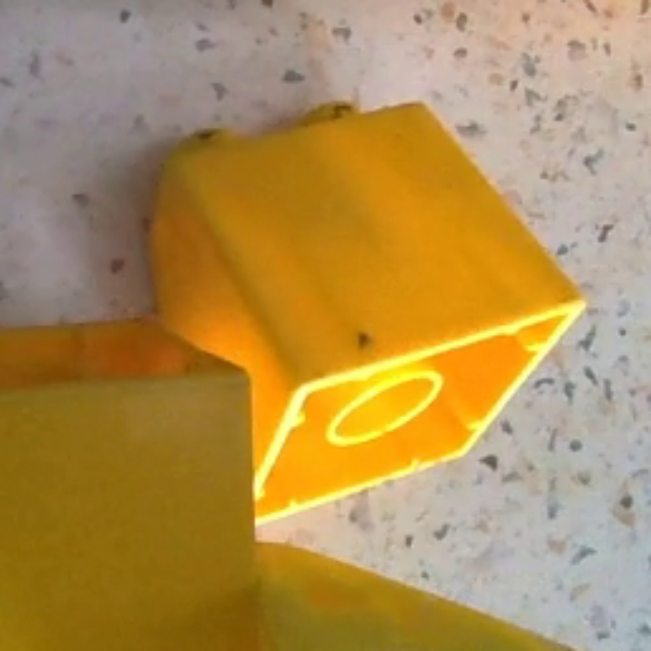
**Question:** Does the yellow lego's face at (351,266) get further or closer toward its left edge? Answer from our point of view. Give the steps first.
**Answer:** Normal (right, down, forward): [0.25, -0.56, -0.79]
Result: Closer.

